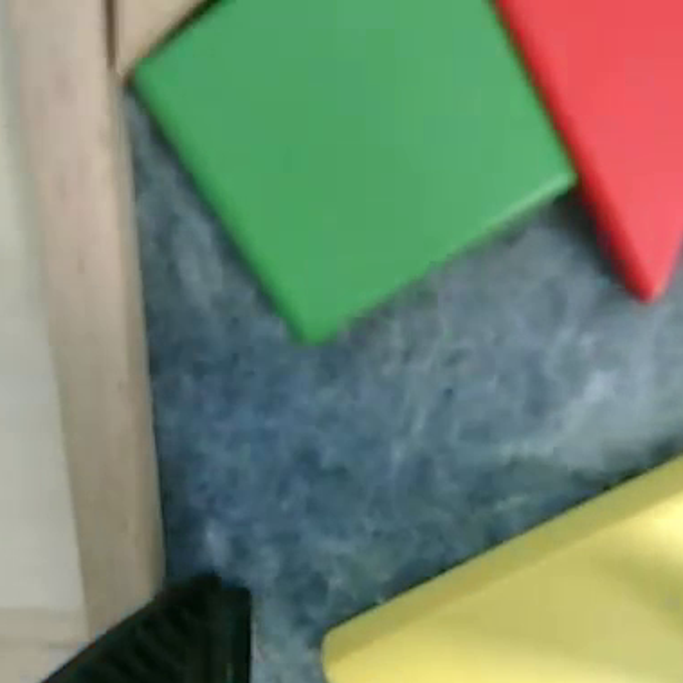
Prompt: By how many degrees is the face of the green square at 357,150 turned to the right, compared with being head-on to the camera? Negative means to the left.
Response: 1

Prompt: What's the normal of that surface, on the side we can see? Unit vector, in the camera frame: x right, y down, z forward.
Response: [0.00, 0.24, -0.97]

